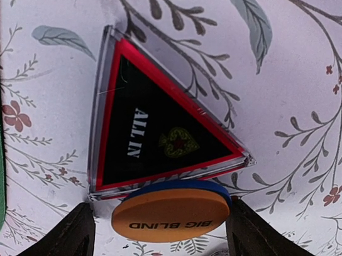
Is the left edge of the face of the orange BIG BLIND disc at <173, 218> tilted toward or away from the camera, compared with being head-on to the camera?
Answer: Toward
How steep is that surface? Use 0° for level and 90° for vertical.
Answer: 6 degrees
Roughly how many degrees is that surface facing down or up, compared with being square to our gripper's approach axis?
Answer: 2 degrees down
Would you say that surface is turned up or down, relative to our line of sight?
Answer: Down
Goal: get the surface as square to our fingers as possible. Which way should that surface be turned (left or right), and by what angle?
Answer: Turn it 2 degrees left
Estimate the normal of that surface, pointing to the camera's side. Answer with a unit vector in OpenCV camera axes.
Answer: x=0.09, y=0.55, z=-0.83
